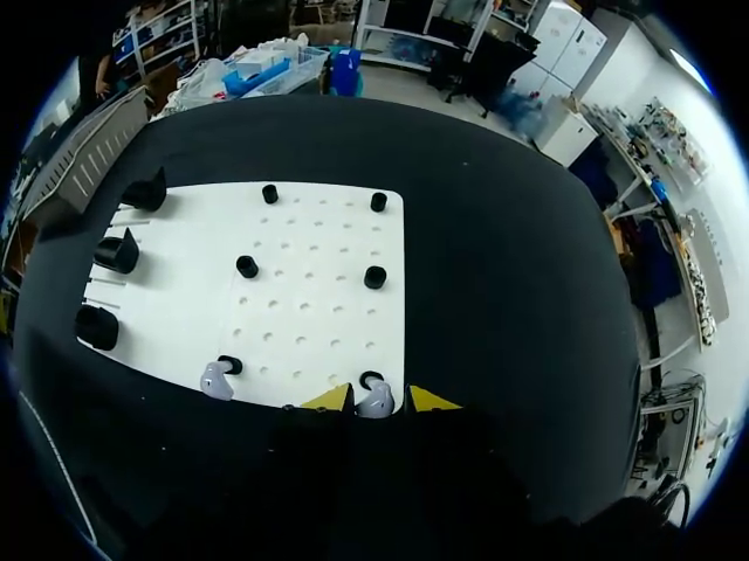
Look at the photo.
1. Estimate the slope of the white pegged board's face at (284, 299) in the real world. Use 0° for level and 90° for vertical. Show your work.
Normal (right, down, forward): [0.15, -0.38, -0.91]
Up: [0.15, -0.39, -0.91]
Result: 1 degree
